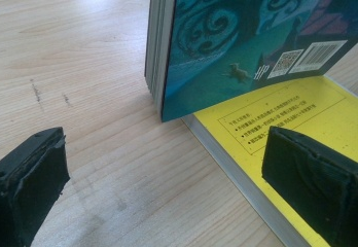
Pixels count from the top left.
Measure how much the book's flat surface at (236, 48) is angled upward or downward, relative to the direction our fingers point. down by 31 deg
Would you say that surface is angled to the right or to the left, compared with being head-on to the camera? right
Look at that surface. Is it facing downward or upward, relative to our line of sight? down
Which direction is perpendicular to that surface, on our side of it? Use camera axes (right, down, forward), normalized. x=0.48, y=0.69, z=-0.54
